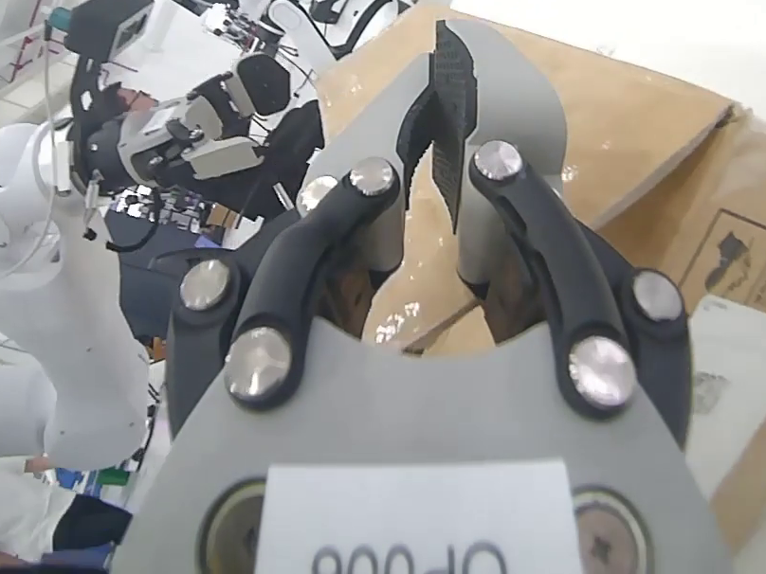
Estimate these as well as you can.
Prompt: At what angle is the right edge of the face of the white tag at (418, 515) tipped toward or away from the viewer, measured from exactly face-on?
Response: 0 deg.

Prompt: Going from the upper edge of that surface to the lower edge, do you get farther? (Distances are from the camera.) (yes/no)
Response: No.

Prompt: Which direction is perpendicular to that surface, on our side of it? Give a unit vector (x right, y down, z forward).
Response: [-0.06, -0.51, -0.86]

